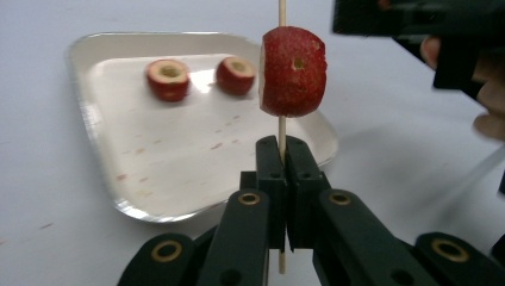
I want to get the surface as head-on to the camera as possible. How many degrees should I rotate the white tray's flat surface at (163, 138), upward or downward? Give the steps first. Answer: Normal (right, down, forward): [0.30, -0.62, -0.72]
Result: turn it downward by 40 degrees
